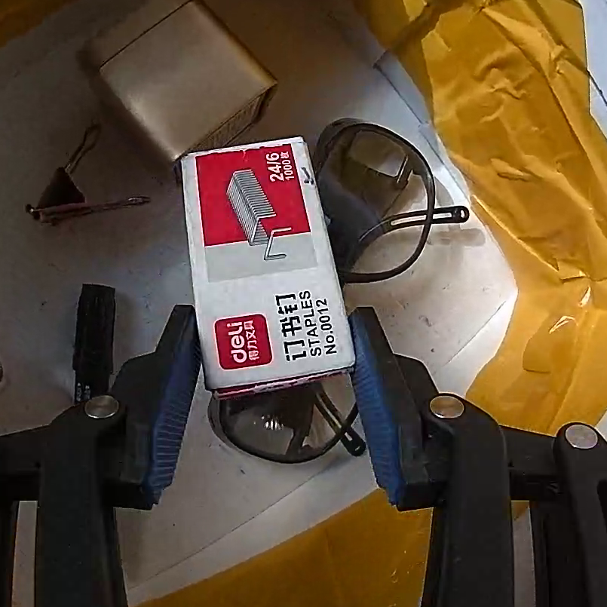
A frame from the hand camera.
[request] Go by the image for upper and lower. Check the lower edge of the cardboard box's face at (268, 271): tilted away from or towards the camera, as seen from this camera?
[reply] Towards.
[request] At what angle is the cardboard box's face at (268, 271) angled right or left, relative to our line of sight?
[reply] 1 degree right.
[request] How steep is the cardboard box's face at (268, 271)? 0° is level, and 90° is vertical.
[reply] 23 degrees.
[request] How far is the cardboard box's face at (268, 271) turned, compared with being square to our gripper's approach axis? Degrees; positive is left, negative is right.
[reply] -1
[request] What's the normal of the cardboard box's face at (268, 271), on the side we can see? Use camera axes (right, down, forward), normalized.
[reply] (0.08, -0.27, -0.96)
